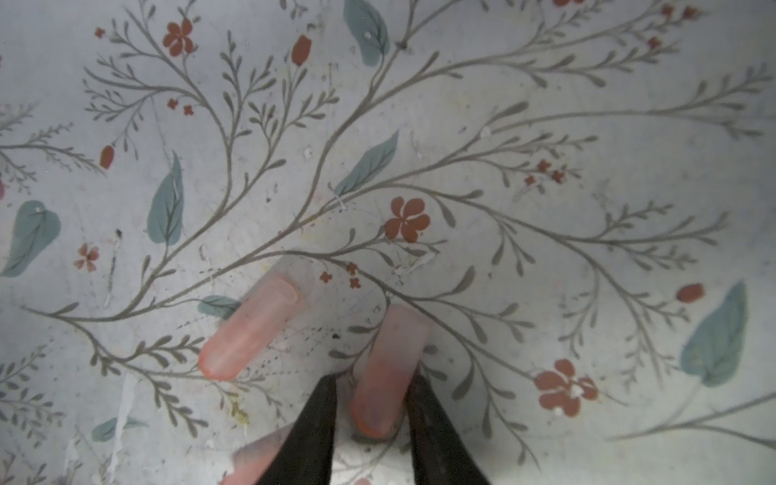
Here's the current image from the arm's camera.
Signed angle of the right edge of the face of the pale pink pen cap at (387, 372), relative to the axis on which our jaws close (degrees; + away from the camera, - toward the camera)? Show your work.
Normal (right, down, forward): (-0.03, 0.03, -1.00)
Line between the fingertips: (1.00, 0.00, 0.06)
Result: -5
